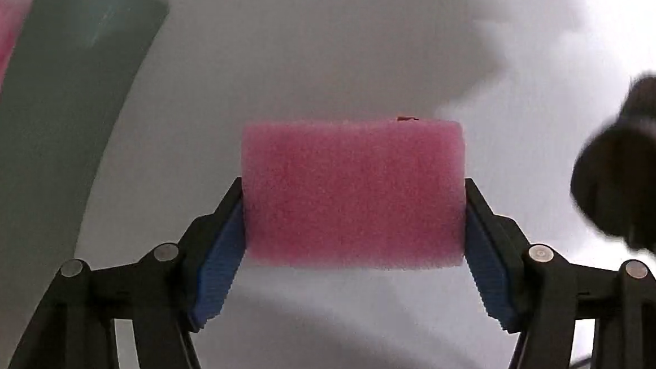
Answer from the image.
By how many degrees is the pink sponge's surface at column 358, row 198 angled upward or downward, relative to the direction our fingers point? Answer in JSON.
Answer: {"direction": "up", "degrees": 26}
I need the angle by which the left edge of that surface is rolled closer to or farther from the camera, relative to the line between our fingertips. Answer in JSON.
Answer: {"direction": "none", "degrees": 0}
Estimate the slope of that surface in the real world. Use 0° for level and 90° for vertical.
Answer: 11 degrees
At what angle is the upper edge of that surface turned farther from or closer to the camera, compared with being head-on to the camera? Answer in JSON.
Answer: {"direction": "closer", "degrees": 6}
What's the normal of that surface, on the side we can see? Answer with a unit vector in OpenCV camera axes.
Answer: [-0.06, 0.07, -1.00]
